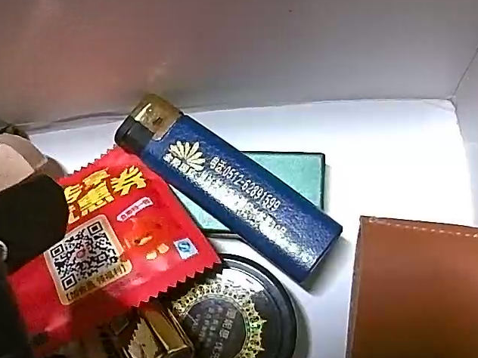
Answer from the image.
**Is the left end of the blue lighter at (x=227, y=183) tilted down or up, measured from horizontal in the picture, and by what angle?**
up by 38°

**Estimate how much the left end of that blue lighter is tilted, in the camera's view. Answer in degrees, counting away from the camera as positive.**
19

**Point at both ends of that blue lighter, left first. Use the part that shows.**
(x=131, y=111) and (x=321, y=259)

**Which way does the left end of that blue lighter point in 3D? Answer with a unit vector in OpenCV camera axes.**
x=-0.76, y=-0.58, z=0.29

